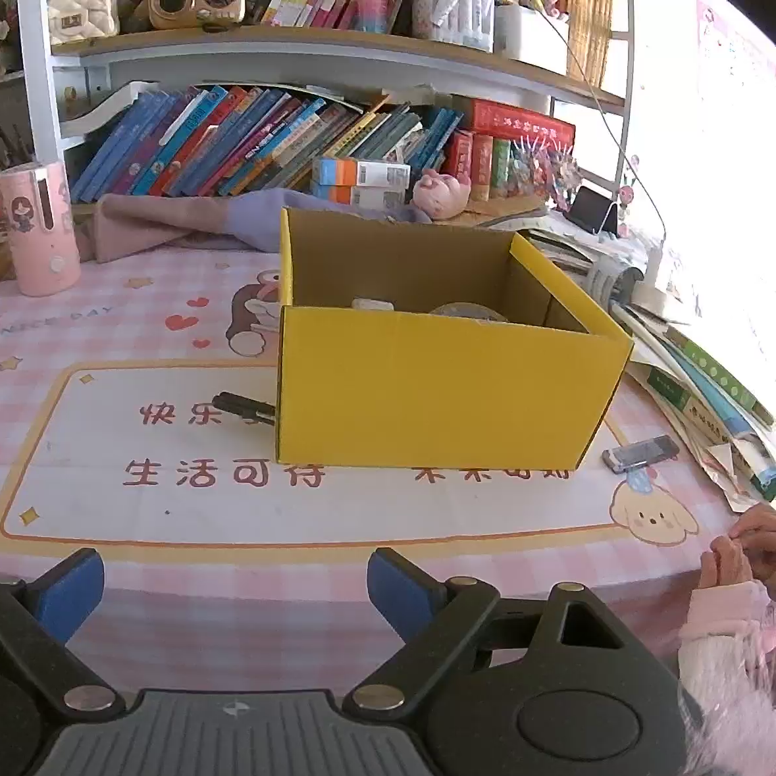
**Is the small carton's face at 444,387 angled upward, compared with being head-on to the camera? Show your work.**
Normal (right, down, forward): [0.16, 0.59, -0.79]
Result: nope

